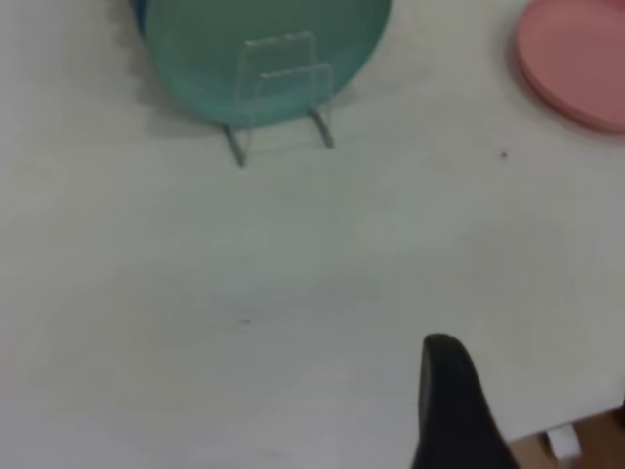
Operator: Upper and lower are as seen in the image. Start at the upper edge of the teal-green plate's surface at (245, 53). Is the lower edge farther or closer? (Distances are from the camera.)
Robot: Farther
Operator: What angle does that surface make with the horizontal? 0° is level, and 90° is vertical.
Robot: 85 degrees
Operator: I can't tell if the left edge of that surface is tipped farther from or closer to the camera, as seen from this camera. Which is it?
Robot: Closer
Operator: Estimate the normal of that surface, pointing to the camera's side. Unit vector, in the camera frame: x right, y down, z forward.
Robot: [0.31, 0.81, -0.50]
